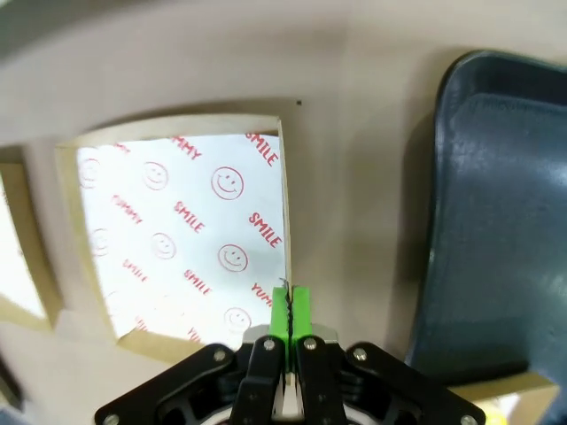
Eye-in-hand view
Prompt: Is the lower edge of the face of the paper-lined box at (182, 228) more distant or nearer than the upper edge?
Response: More distant.

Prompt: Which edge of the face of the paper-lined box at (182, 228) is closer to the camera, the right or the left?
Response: Right.

